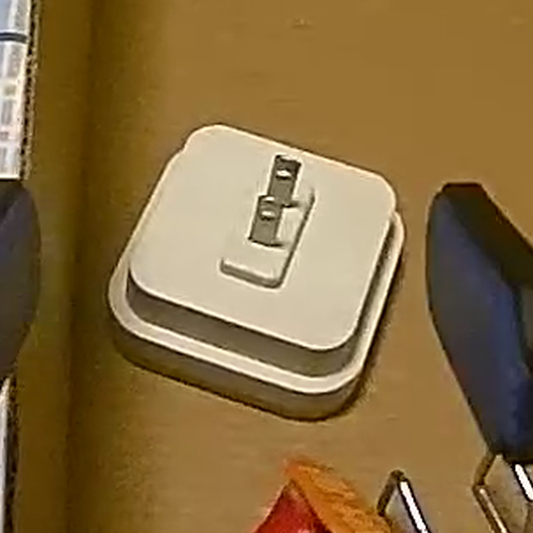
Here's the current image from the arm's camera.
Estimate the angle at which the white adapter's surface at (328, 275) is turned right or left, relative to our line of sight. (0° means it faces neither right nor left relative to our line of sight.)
right by 12°
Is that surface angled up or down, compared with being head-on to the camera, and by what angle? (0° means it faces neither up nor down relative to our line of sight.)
up by 30°
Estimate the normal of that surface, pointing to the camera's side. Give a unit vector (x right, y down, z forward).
(0.14, -0.49, -0.86)
